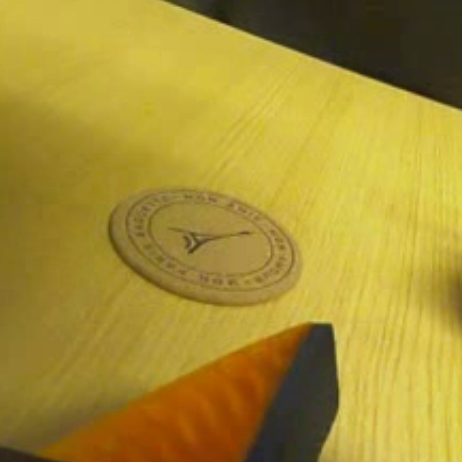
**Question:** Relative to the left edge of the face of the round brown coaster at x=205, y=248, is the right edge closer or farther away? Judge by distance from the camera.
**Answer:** Farther away.

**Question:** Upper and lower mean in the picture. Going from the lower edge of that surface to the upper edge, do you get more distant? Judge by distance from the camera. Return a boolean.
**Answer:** True

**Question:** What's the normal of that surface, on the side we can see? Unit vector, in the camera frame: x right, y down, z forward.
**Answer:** x=0.24, y=-0.77, z=-0.59

